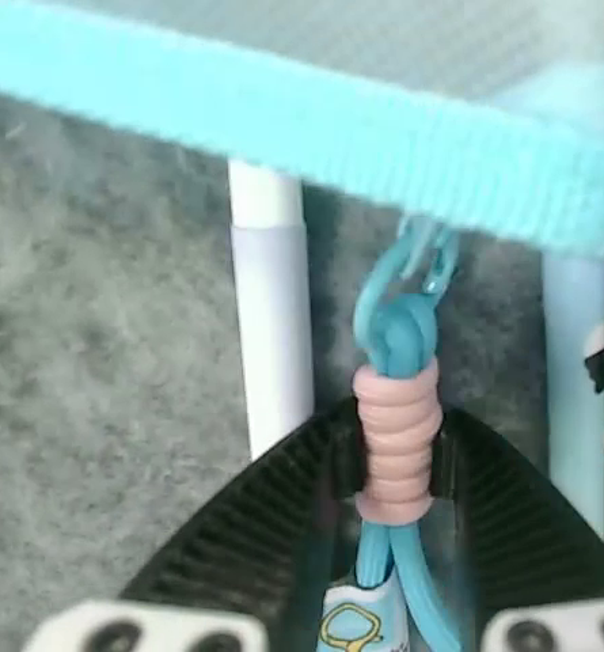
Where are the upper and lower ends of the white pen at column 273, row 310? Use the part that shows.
column 263, row 162 and column 282, row 455
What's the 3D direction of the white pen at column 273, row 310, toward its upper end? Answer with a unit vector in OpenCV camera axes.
[-0.04, -0.93, -0.36]
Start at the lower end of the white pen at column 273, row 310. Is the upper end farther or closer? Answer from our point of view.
Closer
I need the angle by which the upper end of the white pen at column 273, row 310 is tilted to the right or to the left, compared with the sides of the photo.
Left by 4 deg
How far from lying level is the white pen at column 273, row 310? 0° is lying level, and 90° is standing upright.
1 deg
